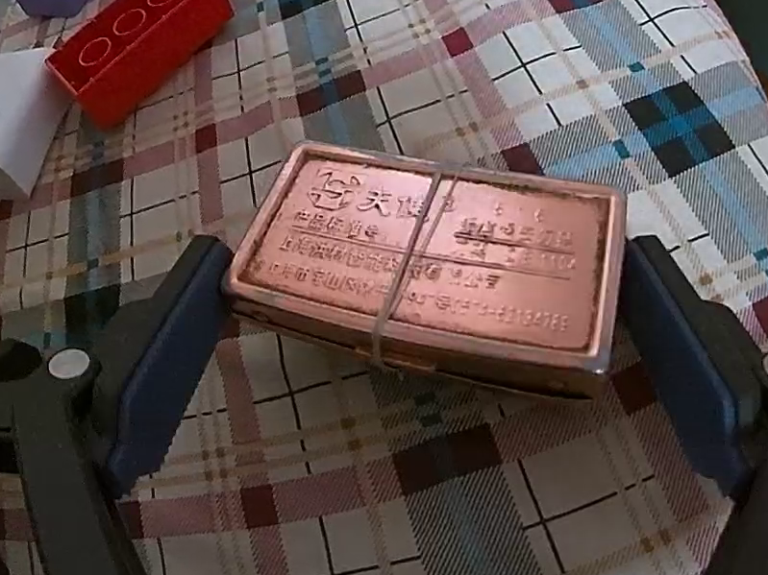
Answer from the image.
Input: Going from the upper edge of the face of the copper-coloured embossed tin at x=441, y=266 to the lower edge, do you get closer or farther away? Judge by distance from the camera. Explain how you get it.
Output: Normal (right, down, forward): x=-0.15, y=-0.49, z=-0.86
Result: closer
